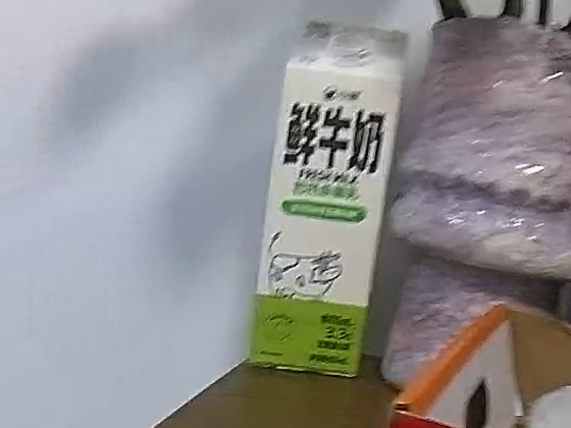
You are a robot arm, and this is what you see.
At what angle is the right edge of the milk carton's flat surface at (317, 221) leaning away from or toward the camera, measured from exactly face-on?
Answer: 5 deg toward the camera
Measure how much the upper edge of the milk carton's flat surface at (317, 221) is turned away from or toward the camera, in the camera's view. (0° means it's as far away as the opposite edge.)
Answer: 5 deg toward the camera
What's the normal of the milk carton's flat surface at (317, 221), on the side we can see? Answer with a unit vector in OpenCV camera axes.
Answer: [-0.12, 0.08, -0.99]
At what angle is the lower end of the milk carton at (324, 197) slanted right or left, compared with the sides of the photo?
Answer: 9 deg left
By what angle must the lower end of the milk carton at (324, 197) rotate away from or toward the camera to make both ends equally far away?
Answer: turn it 4 deg toward the camera
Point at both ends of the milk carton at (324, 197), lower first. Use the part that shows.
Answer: (298, 372) and (354, 26)
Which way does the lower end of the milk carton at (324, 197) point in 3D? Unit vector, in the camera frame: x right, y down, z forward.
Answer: [-0.13, 0.99, 0.09]
